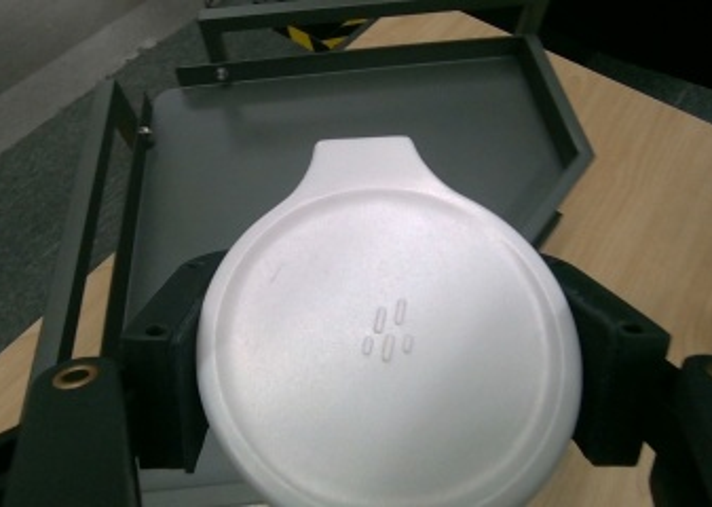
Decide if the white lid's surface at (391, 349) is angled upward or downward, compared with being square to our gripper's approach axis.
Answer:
up
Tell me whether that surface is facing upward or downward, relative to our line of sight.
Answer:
up
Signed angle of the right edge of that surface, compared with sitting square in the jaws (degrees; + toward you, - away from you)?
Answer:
3
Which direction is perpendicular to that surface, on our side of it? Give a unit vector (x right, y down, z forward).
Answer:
(0.02, -0.42, -0.91)
